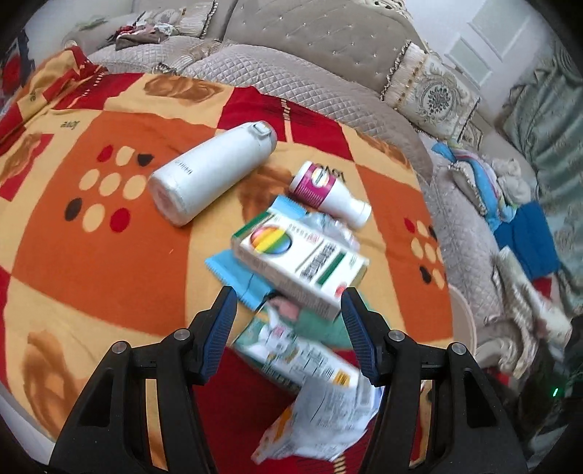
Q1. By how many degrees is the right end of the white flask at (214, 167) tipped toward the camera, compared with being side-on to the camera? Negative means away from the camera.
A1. -38

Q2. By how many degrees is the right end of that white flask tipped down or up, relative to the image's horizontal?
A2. Up by 35 degrees.

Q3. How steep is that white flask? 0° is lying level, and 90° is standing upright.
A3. 0 degrees.

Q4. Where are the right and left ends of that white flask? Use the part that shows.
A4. (273, 129) and (158, 210)

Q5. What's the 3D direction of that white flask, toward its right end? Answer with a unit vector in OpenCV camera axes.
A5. x=0.48, y=-0.65, z=0.59

